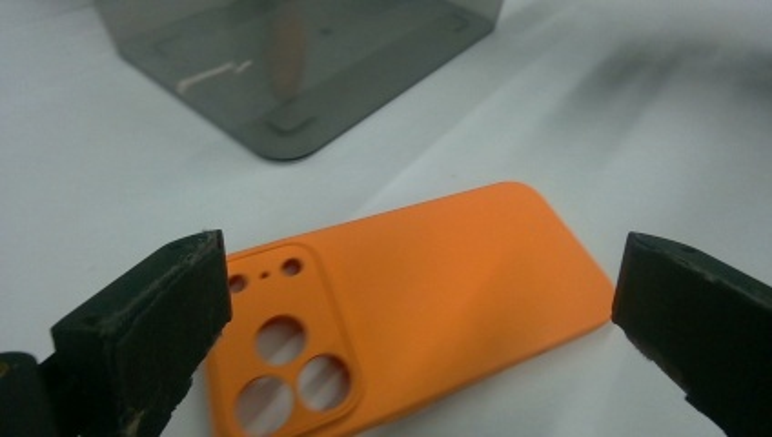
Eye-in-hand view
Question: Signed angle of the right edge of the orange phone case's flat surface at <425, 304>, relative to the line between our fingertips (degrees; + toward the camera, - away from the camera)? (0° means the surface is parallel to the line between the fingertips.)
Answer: -6

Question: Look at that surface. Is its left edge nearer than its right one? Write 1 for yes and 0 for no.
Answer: 1

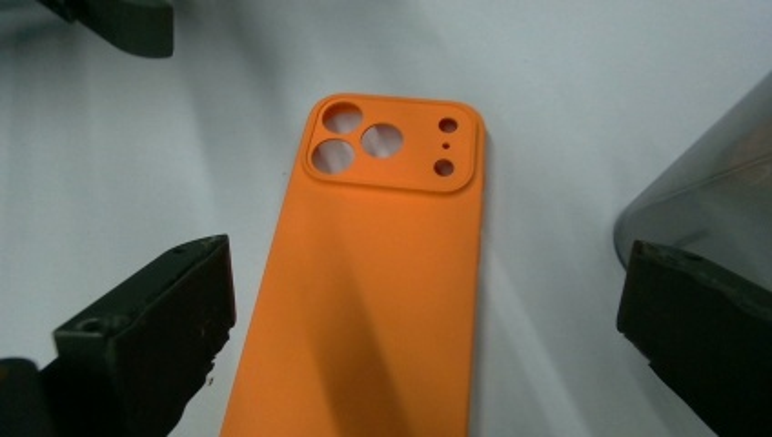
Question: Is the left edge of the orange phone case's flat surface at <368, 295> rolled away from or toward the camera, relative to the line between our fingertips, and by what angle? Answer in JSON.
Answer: {"direction": "away", "degrees": 5}

